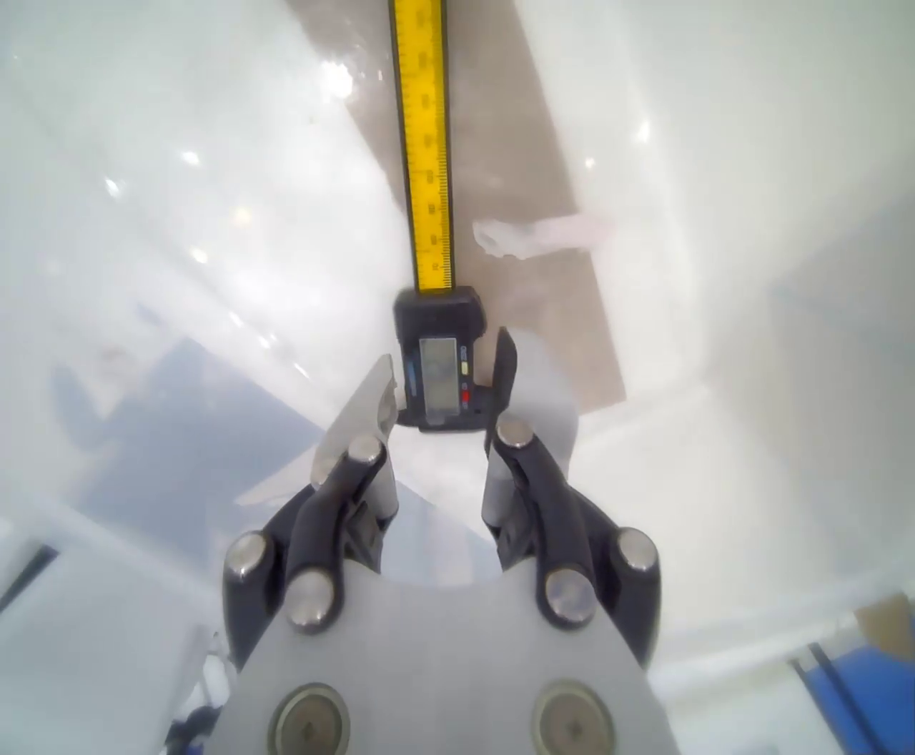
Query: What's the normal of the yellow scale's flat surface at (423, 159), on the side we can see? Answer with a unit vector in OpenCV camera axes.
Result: [0.09, 0.50, -0.86]
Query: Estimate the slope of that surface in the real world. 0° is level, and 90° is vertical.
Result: 7°
